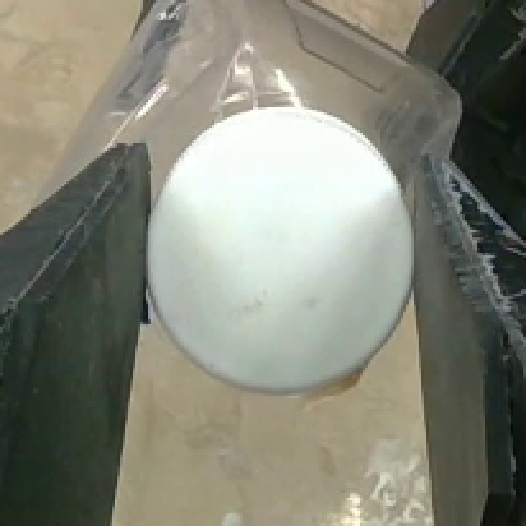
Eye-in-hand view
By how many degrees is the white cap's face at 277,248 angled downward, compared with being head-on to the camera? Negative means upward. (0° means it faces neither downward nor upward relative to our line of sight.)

0

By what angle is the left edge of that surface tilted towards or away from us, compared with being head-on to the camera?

Away by 2°.

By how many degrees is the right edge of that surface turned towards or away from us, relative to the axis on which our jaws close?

0°.

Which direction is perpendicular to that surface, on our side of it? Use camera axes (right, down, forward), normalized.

x=-0.05, y=0.01, z=-1.00

